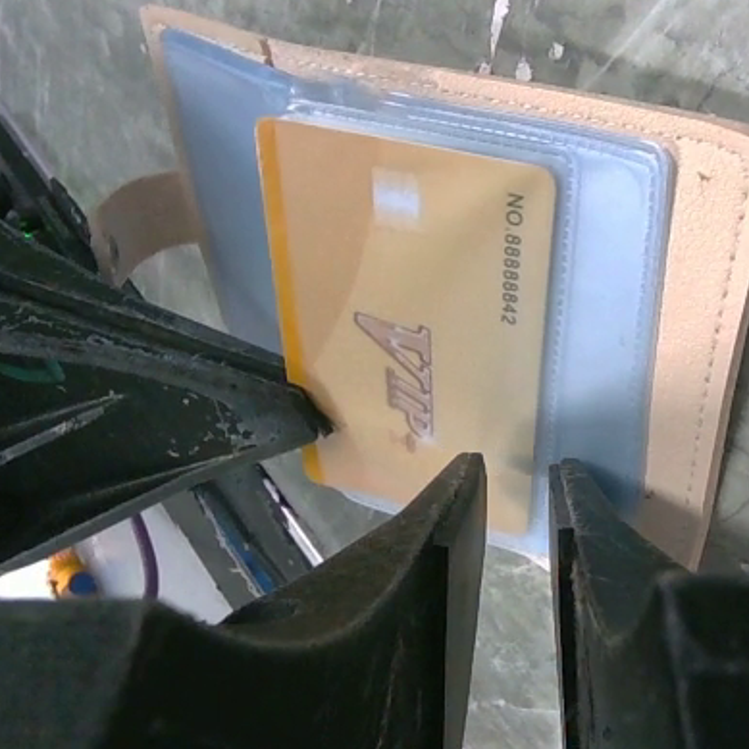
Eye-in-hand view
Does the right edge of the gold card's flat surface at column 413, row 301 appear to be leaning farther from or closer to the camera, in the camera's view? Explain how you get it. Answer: Normal (right, down, forward): (-0.49, 0.53, -0.69)
Result: Closer to the camera.
